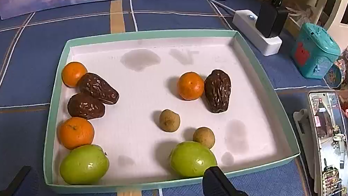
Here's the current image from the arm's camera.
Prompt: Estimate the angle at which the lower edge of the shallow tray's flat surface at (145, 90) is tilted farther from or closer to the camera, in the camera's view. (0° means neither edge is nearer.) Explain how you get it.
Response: Normal (right, down, forward): (0.13, -0.61, -0.78)
Result: closer by 39 deg

